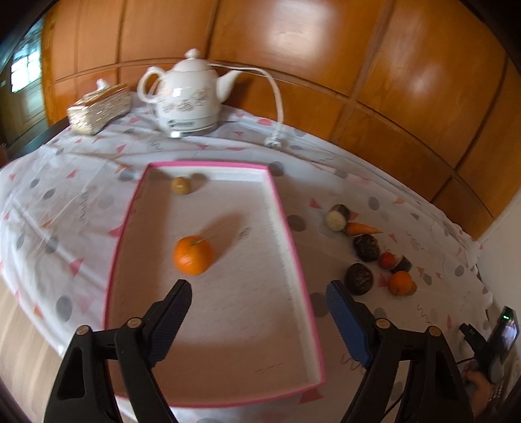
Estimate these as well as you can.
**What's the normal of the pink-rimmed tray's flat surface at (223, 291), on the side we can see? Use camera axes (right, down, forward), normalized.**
(0.22, -0.68, -0.70)

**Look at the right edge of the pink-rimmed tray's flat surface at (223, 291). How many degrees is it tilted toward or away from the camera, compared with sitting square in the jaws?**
away by 11 deg

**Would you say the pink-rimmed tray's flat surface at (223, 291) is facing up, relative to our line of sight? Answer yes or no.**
yes

